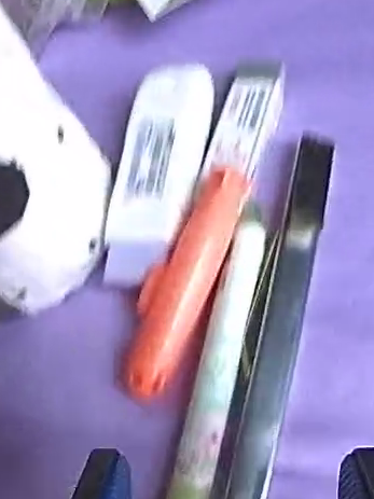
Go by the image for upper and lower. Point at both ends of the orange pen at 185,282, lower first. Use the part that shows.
136,397 and 235,168
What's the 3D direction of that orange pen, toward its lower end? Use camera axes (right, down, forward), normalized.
[-0.39, 0.90, -0.20]
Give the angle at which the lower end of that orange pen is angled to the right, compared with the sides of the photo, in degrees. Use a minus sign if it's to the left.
-23
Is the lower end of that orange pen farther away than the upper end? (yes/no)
no
